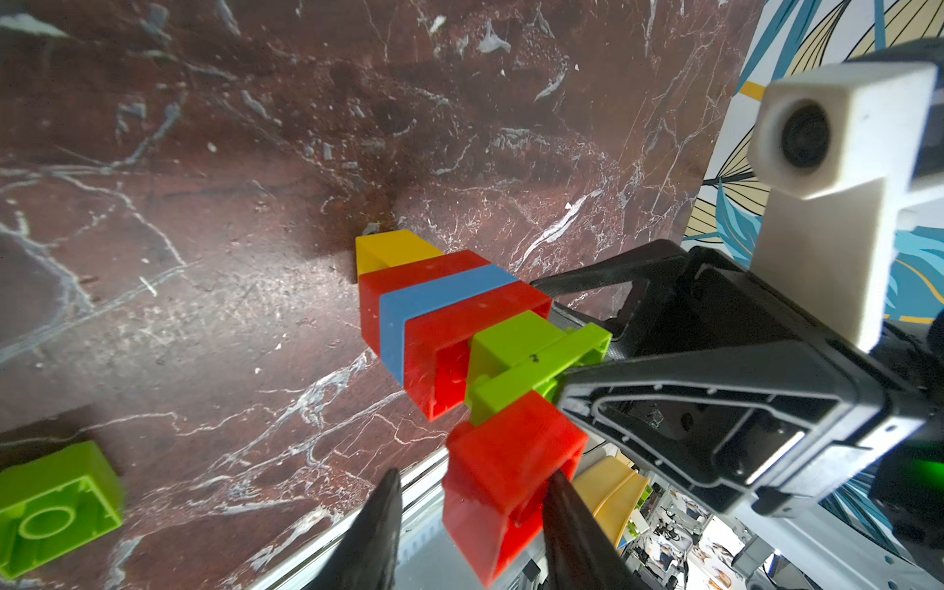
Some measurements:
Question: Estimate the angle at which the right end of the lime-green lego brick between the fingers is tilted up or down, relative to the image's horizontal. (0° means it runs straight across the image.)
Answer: 28 deg up.

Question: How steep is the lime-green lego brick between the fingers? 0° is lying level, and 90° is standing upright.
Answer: 2 deg.

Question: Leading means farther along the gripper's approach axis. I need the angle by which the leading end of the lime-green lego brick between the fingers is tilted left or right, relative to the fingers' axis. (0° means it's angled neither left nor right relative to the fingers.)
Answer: 52 deg right.

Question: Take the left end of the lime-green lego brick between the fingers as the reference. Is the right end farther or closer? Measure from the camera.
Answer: Farther.

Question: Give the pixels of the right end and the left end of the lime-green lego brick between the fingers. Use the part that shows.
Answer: (610, 332) and (465, 410)

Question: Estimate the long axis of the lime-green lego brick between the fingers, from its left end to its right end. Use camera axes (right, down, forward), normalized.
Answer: (0.79, -0.22, 0.58)

